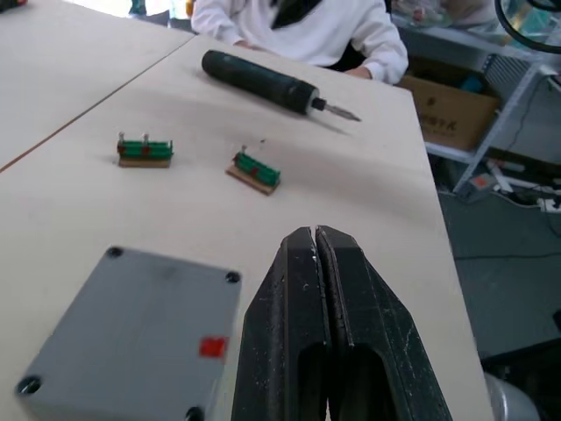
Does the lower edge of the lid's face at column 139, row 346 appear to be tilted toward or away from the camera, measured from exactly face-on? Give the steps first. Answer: Normal (right, down, forward): (0.19, -0.73, -0.65)
Result: Toward the camera.
